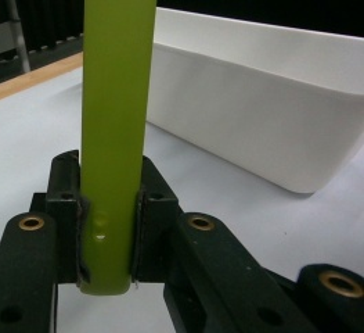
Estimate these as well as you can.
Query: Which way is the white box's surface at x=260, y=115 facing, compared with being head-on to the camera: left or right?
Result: left
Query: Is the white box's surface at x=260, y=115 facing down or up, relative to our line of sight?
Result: down
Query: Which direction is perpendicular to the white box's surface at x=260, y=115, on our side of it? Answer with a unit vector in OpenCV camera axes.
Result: x=-0.62, y=0.49, z=-0.61
